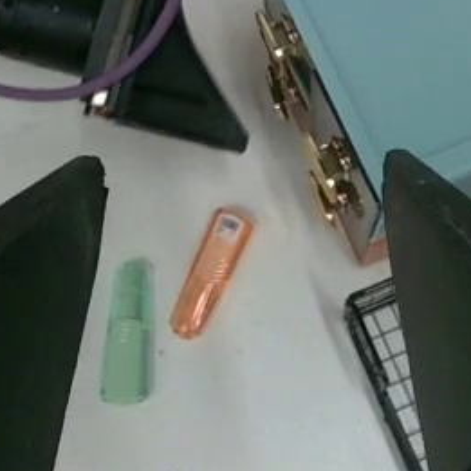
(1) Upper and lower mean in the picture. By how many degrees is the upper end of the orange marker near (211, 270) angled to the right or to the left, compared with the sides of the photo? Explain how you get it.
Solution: Ends: upper (238, 207); lower (182, 337)
Result: right by 23°
